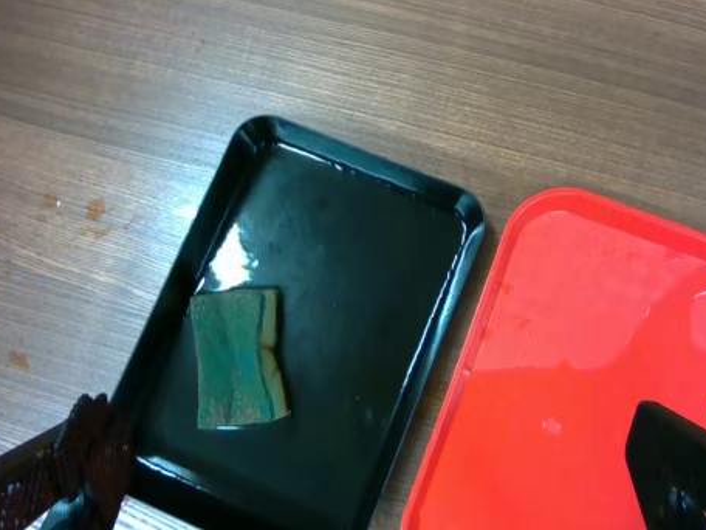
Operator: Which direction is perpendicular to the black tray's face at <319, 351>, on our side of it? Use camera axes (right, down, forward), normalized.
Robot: [-0.07, -0.12, -0.99]
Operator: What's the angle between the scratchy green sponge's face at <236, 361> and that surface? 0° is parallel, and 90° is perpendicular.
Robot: 4°
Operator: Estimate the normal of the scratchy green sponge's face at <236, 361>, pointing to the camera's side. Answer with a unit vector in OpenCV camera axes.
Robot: [-0.01, -0.08, -1.00]
